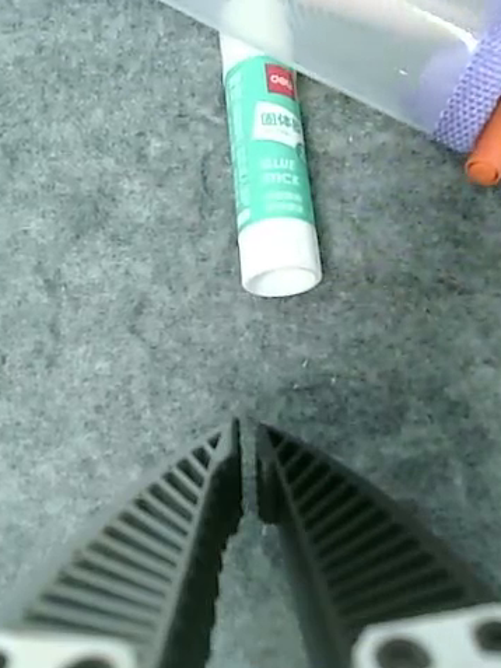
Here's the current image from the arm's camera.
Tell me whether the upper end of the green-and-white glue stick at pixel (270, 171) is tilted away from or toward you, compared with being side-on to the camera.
away
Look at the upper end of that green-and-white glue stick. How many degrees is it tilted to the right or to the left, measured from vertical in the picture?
7 deg left
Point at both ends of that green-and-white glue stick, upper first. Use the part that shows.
(252, 32) and (286, 295)
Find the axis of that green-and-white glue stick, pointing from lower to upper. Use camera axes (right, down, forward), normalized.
(-0.10, -0.95, 0.28)
